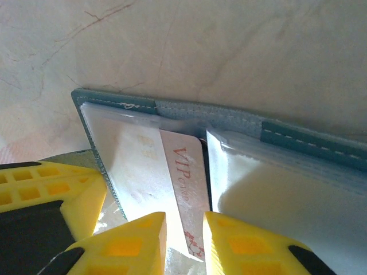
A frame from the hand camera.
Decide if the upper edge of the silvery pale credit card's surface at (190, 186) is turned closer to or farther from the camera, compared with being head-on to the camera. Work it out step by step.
Normal (right, down, forward): x=-0.51, y=0.50, z=-0.70
Result: Closer.
